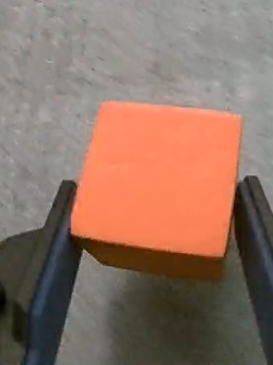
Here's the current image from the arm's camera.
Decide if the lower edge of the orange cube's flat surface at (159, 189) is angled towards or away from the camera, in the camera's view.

towards the camera

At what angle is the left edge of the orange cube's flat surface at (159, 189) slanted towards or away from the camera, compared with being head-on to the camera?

7° away from the camera

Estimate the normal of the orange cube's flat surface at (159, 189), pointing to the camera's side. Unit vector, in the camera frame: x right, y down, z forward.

[-0.16, -0.40, -0.90]

